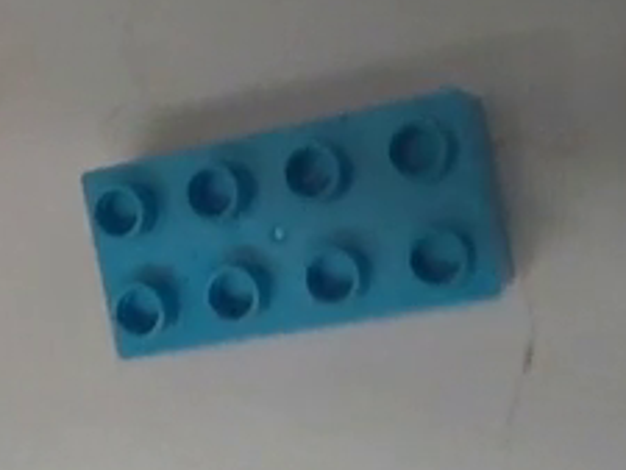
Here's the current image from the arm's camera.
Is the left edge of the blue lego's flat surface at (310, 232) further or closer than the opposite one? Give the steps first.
Normal (right, down, forward): (-0.26, 0.07, -0.96)
Result: Further.
